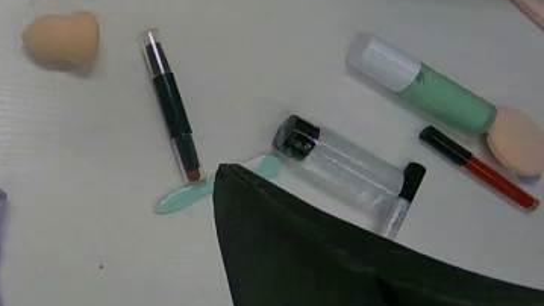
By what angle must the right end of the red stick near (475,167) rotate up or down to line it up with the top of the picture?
Turn it 35° up.
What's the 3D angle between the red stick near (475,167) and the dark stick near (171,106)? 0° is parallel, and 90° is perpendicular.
40°.
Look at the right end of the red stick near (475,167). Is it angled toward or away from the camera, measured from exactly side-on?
Away.
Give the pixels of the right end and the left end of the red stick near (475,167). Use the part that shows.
(535,208) and (422,129)
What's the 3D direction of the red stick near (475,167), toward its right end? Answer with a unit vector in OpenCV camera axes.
(0.77, 0.57, 0.28)
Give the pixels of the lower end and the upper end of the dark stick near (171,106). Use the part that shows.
(195,182) and (147,31)
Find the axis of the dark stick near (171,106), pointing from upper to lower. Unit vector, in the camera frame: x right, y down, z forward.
(0.30, 0.95, -0.06)
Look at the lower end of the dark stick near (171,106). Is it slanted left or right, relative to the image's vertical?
Right.
